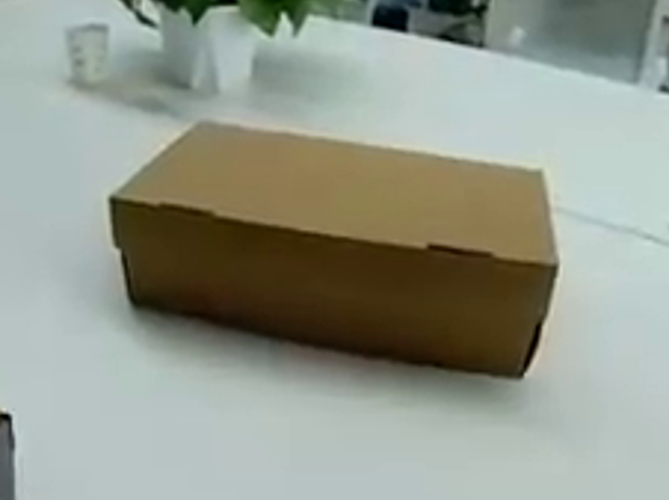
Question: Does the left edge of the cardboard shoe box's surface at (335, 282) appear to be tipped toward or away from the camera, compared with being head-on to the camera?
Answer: Away from the camera

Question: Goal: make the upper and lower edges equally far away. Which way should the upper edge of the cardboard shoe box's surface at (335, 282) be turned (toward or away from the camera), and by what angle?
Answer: Turn it away from the camera by 35 degrees

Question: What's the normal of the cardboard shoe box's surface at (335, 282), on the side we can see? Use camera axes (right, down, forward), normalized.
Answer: (-0.23, 0.52, -0.82)

